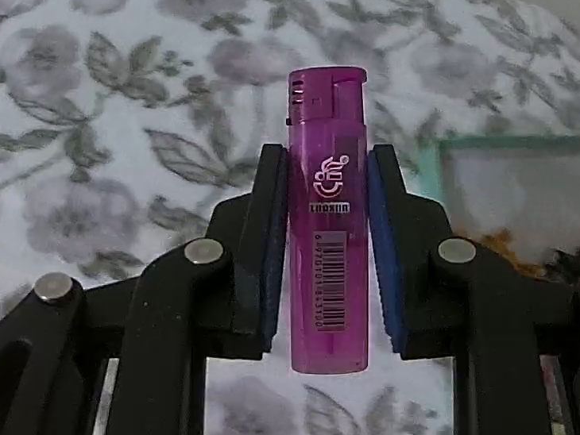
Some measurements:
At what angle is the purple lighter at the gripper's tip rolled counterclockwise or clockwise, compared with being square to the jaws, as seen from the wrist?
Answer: counterclockwise by 2°
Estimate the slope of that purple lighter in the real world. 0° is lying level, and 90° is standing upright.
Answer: 27°
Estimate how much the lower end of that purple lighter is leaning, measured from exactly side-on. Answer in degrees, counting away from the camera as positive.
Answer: 12
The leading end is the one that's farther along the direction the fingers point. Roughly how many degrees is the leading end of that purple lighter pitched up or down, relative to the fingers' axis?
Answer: up by 64°
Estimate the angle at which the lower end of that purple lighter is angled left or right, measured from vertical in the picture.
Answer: right by 2°
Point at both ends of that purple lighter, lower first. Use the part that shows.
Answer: column 333, row 375 and column 324, row 67
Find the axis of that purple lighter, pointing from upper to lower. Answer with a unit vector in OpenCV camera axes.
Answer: [0.03, 0.98, 0.18]
